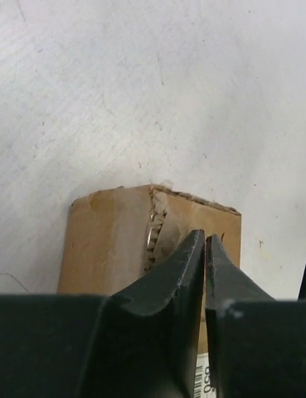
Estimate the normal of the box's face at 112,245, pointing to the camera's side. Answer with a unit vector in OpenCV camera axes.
(-0.72, -0.25, -0.65)

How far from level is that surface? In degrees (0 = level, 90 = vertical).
86 deg

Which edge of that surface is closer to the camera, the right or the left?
the right edge

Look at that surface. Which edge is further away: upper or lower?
the upper edge

